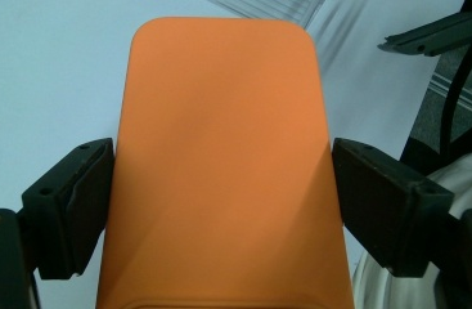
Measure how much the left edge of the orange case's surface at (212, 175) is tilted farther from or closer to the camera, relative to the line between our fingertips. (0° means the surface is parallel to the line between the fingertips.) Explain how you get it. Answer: Normal (right, down, forward): x=0.15, y=-0.33, z=-0.93
Line between the fingertips: x=0.99, y=0.00, z=0.11
Result: 2° closer to the camera
